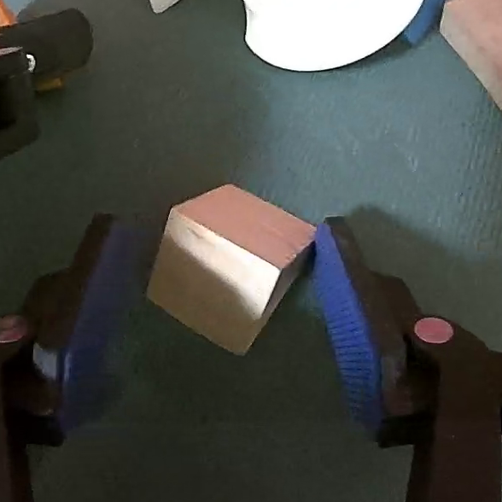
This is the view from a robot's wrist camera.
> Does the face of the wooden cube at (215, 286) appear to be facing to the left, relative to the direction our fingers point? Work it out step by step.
Normal (right, down, forward): [-0.45, 0.40, -0.80]
Fingers: [-0.06, -0.53, 0.84]
Result: yes
